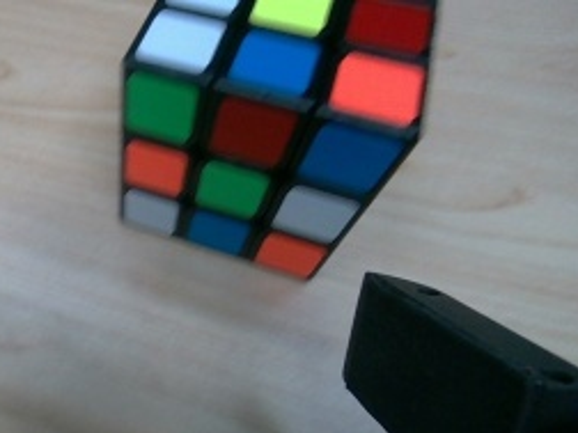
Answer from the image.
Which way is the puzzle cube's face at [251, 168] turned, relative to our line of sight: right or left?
left
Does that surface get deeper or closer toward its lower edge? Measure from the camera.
deeper
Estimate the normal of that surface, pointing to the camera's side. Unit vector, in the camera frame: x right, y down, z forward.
[-0.19, 0.75, -0.64]
